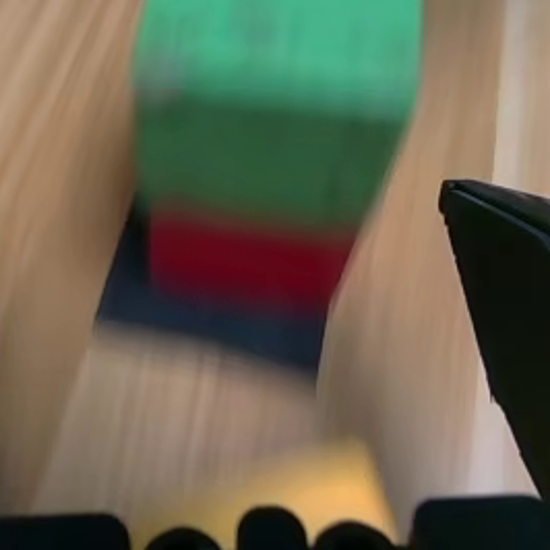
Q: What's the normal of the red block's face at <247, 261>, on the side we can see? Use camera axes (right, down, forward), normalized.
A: x=-0.14, y=0.90, z=-0.42
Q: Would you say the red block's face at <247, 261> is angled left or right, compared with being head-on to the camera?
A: left
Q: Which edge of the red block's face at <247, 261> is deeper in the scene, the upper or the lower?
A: lower
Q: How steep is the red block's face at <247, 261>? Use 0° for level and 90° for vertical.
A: 90 deg
